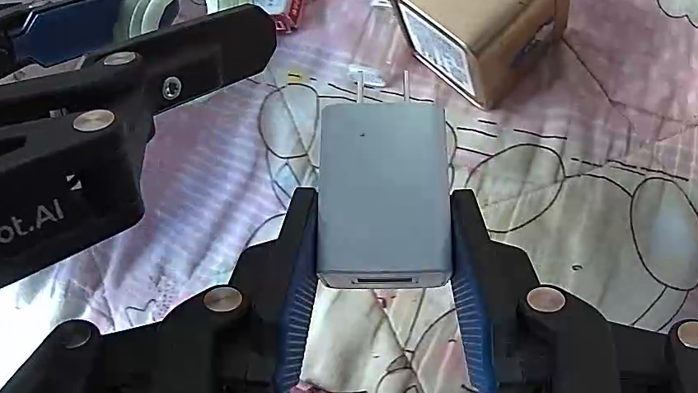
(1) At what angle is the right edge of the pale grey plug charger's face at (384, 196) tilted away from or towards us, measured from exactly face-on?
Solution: 2° towards us
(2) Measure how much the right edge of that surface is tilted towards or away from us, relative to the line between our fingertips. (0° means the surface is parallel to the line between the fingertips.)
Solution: 2° towards us
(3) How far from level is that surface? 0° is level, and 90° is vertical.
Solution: 12°
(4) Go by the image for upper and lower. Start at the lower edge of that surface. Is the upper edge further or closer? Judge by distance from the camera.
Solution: Further
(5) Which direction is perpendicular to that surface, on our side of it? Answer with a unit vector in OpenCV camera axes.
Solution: x=-0.09, y=-0.25, z=-0.96
